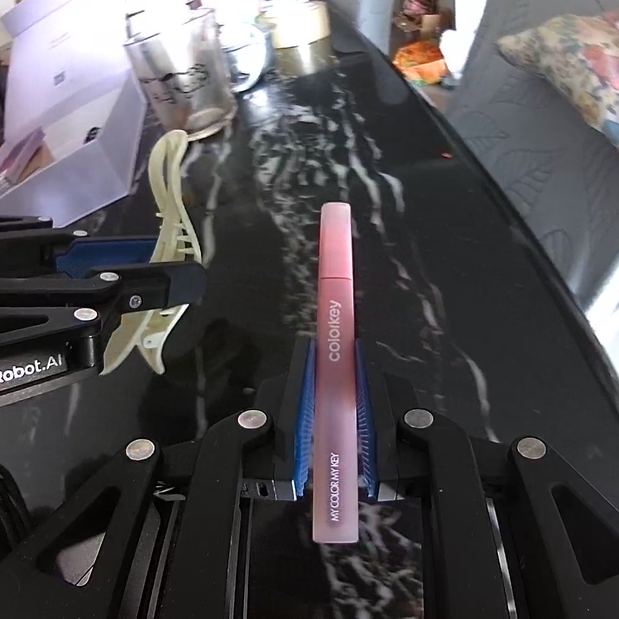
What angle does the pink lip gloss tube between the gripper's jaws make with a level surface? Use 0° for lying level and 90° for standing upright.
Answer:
3°.
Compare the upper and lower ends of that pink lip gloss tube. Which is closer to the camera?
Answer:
The lower end.
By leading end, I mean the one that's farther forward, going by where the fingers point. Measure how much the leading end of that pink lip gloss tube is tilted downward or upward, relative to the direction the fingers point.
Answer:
Upward by 37°.
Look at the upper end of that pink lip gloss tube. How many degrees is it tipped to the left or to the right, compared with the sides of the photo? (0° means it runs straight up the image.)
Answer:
0°.
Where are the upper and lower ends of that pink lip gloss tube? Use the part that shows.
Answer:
x=336, y=202 and x=335, y=543
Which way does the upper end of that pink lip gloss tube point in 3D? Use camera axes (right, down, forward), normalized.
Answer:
x=0.04, y=-0.88, z=0.47
